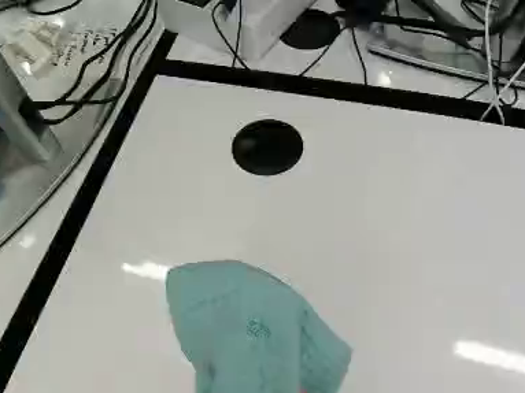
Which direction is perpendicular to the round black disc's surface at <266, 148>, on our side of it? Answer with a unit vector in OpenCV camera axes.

x=-0.04, y=-0.64, z=-0.77

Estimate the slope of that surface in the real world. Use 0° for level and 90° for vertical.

1 degree.

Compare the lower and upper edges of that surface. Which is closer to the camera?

Lower.

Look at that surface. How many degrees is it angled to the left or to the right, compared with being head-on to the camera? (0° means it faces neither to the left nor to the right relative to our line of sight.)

Left by 2 degrees.

